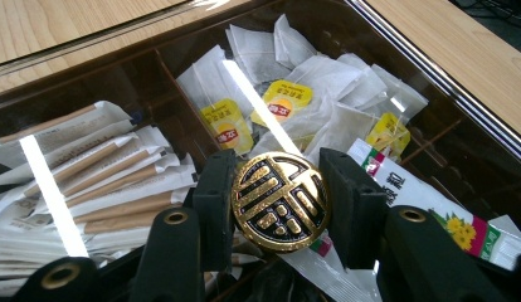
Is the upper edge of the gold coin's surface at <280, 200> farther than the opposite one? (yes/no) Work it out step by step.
Normal (right, down, forward): x=0.03, y=-0.41, z=-0.91
Result: Yes

